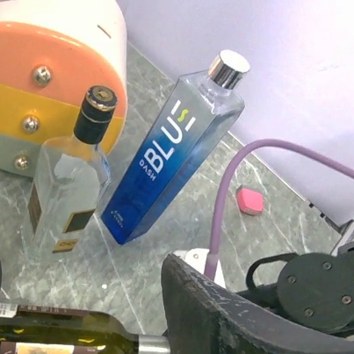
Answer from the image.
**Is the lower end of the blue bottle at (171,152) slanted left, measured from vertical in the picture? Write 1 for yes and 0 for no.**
1

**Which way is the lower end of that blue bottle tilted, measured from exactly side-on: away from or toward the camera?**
away

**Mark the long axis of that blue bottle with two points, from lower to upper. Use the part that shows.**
(112,238) and (238,53)

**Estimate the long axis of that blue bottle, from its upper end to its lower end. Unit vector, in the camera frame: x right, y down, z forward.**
x=-0.45, y=0.61, z=0.65

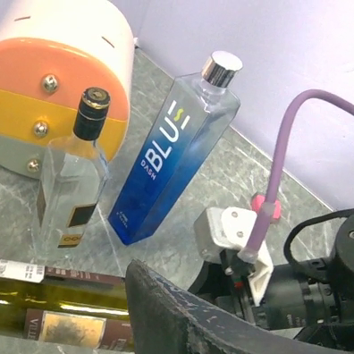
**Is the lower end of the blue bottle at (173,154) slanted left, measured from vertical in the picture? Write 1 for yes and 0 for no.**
1

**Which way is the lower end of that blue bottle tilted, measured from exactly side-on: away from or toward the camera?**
away

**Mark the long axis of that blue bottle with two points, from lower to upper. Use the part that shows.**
(122,242) and (230,53)

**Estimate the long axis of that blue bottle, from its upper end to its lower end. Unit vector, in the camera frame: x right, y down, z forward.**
x=-0.38, y=0.65, z=0.66

